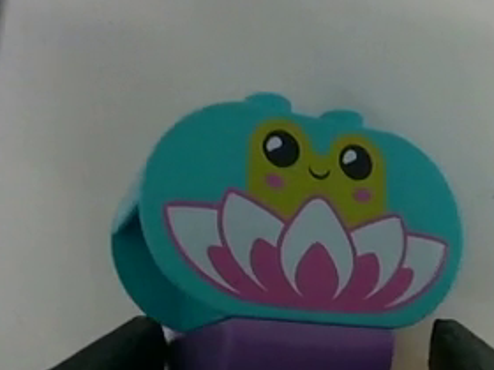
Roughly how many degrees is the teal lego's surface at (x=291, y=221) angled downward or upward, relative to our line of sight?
14 degrees upward
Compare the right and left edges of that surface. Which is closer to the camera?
The left edge
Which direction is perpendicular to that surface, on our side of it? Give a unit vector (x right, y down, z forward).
x=0.33, y=-0.26, z=-0.91
